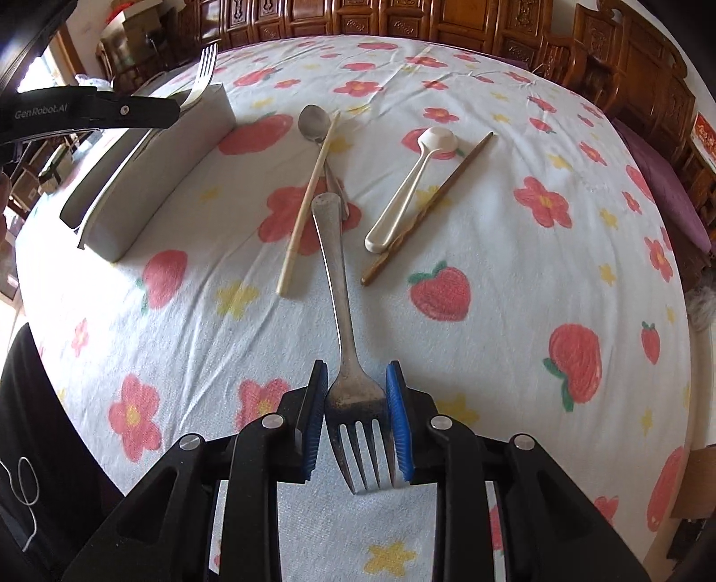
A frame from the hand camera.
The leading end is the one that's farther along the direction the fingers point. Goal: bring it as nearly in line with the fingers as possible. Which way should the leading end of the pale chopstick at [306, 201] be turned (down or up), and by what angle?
turn it down by 53 degrees
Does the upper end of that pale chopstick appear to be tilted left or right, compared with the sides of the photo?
right
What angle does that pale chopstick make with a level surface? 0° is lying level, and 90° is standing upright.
1 degree
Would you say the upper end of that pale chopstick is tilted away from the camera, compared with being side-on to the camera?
yep
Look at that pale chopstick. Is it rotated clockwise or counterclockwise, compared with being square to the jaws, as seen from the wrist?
clockwise
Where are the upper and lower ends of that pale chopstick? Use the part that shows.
[339, 110] and [280, 295]
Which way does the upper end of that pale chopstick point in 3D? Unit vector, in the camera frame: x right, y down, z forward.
(0.12, -0.90, 0.42)
